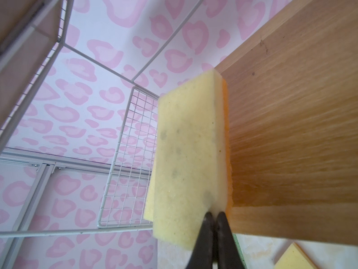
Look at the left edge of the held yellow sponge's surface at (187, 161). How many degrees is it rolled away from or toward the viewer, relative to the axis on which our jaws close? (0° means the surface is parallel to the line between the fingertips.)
37° away from the viewer
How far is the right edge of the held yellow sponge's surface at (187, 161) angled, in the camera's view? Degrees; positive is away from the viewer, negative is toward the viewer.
-46
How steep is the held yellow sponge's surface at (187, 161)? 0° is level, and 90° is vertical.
14°
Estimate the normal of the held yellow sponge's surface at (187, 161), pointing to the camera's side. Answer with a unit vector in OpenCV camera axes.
x=-0.75, y=-0.14, z=-0.64
